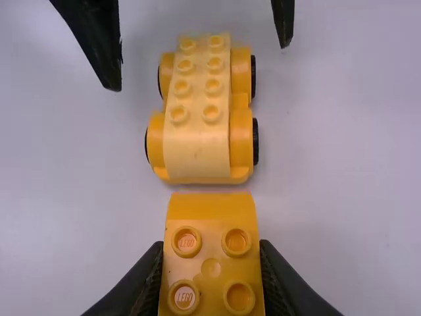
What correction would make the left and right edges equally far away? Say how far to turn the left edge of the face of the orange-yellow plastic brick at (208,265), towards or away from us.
turn it towards us by 3 deg

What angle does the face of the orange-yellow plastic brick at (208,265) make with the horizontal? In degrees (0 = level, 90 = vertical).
6 deg

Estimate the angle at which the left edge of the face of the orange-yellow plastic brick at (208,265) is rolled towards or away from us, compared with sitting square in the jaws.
away from us by 1 deg

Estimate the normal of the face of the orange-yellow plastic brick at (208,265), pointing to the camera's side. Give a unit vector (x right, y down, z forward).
x=-0.04, y=-0.47, z=-0.88

